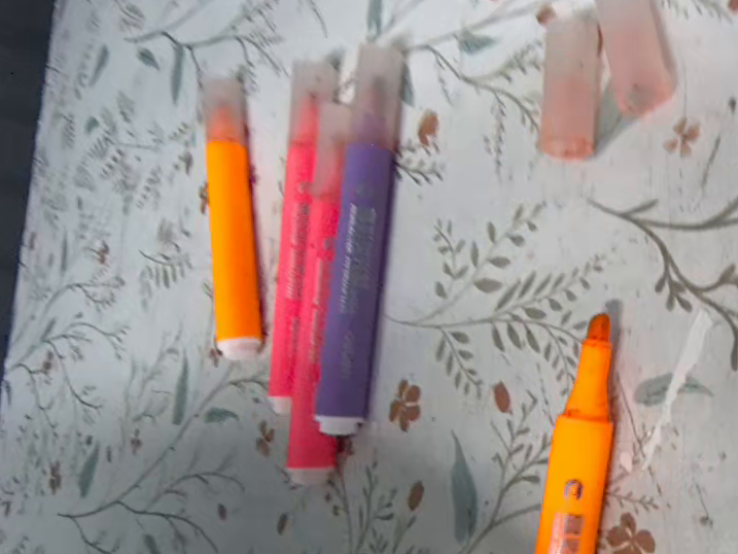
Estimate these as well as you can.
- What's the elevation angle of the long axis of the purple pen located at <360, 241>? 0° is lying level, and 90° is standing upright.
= 1°.
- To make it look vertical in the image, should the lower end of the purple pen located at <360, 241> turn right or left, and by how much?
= Turn it right by 7°.
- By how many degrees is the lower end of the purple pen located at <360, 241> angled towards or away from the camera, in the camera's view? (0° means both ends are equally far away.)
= Towards by 11°.
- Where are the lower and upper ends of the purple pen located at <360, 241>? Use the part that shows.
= <337, 435> and <384, 46>
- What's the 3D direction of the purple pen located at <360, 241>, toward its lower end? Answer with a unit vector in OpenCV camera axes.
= x=-0.12, y=0.98, z=-0.14
